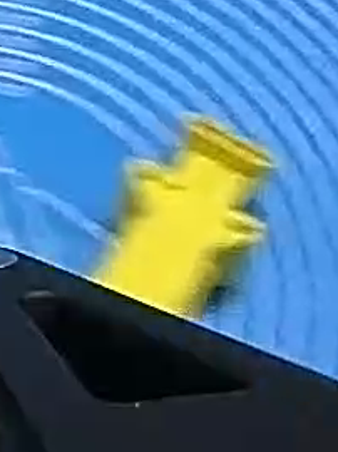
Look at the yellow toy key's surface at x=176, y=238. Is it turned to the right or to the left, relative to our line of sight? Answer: to the right
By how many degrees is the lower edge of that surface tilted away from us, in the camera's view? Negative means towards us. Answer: -38
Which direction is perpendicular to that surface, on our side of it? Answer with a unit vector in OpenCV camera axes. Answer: x=0.33, y=-0.59, z=-0.74
